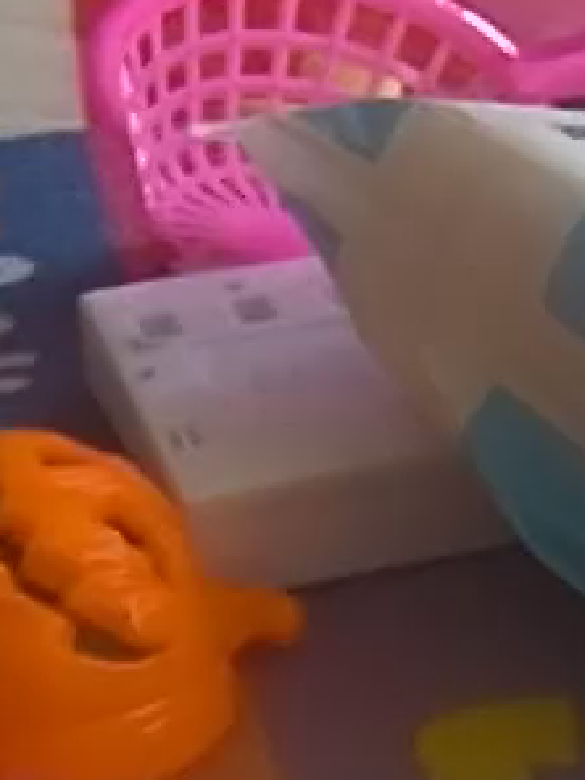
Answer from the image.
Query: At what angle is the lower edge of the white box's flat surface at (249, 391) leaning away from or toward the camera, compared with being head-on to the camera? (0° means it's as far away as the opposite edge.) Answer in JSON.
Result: {"direction": "toward", "degrees": 65}
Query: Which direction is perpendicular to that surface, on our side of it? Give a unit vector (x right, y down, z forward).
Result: x=-0.04, y=-0.90, z=-0.43
